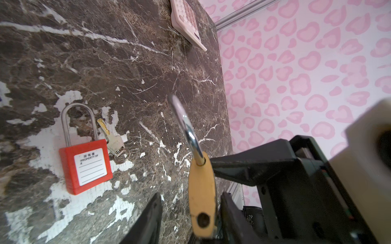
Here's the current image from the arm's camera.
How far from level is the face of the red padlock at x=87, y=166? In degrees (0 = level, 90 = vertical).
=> 1°
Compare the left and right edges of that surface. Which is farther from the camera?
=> the right edge
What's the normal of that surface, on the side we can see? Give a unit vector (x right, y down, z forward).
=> [0.86, -0.14, -0.50]
